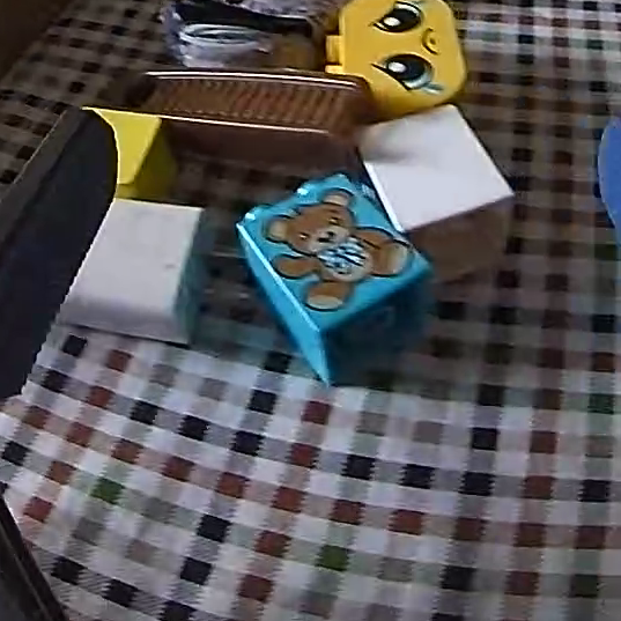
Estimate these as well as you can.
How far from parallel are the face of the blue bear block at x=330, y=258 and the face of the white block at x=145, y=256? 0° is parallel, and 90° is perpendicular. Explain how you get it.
Normal (right, down, forward): x=-0.09, y=-0.50, z=-0.86
Other normal: x=-0.07, y=-0.48, z=-0.88
Result: 2°
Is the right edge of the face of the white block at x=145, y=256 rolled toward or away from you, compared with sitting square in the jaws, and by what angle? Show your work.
Normal (right, down, forward): x=-0.07, y=-0.48, z=-0.88
Line between the fingertips: x=1.00, y=0.02, z=-0.06
Result: 2° toward
